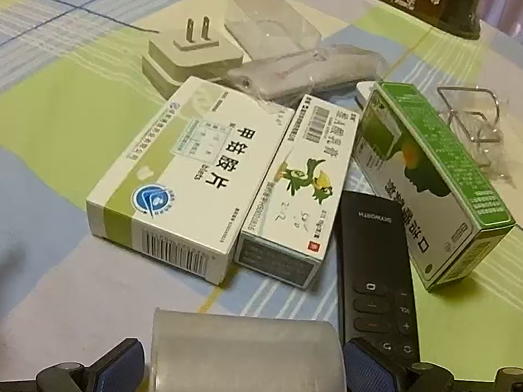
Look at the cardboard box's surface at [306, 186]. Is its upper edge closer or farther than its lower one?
farther
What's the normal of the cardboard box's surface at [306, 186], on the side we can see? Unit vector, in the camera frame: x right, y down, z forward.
(0.18, -0.67, -0.72)
